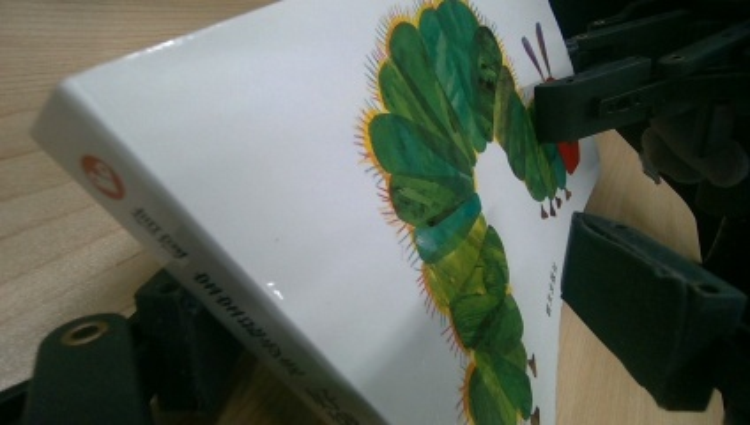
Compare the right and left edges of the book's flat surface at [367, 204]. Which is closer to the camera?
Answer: left
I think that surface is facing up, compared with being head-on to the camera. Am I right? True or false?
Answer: true
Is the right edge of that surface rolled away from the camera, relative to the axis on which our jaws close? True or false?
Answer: true
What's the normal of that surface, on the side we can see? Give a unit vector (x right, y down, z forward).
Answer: [0.69, -0.22, -0.69]
